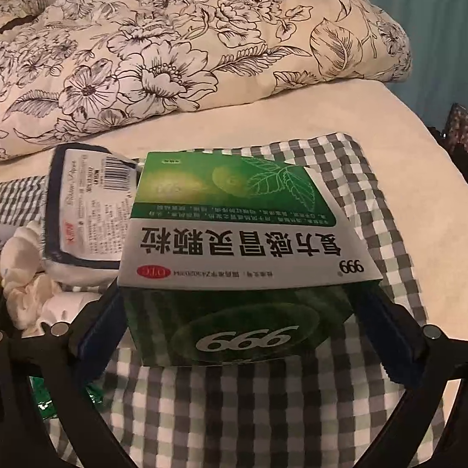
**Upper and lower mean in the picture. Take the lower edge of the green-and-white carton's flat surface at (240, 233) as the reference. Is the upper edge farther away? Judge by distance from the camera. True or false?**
True

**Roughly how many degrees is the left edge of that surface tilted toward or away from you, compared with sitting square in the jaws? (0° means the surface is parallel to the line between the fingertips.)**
11 degrees toward

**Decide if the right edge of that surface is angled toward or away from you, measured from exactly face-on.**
Away

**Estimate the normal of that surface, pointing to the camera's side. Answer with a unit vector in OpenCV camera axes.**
(0.17, -0.69, -0.70)

